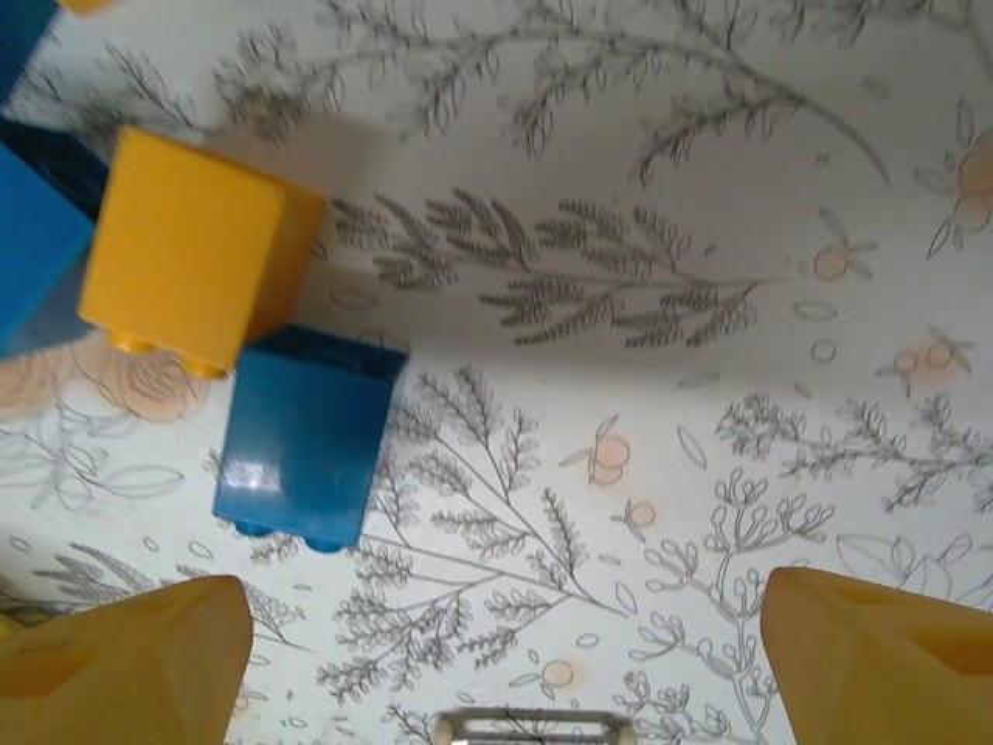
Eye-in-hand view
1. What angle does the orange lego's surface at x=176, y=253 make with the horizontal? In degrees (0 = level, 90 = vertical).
2°.
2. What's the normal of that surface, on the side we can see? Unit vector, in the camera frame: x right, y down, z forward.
[0.05, 0.23, -0.97]
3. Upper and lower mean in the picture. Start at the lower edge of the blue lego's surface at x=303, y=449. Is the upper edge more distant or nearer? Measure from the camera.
Nearer.
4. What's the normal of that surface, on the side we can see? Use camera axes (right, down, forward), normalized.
[0.04, 0.23, -0.97]
